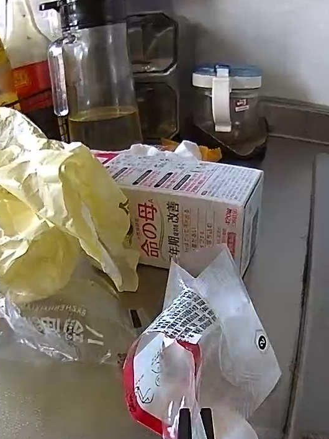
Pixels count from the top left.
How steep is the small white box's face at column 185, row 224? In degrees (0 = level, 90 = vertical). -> 90 deg.
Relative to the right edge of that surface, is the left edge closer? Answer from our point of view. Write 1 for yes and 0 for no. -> 0
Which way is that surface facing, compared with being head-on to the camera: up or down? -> Down.
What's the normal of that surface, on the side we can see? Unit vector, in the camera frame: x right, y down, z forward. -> x=-0.40, y=0.45, z=-0.79
